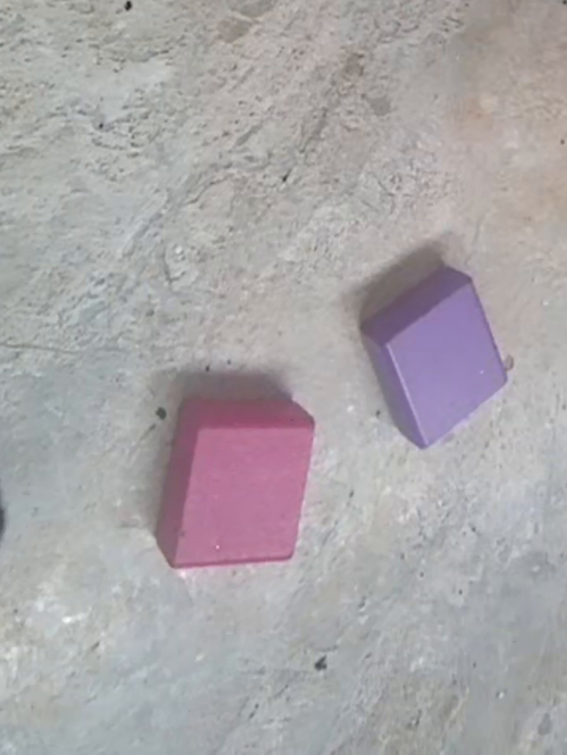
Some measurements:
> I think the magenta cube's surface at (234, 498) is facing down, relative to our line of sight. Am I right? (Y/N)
Y
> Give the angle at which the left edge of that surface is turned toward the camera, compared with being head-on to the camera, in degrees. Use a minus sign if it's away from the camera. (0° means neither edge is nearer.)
17
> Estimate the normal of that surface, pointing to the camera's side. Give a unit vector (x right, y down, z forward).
(0.30, 0.31, -0.90)
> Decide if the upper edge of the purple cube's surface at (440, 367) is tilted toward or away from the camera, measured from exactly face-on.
Toward the camera.
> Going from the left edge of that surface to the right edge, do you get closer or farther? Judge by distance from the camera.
Farther.
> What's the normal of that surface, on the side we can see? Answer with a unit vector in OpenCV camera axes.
(0.36, 0.26, -0.89)
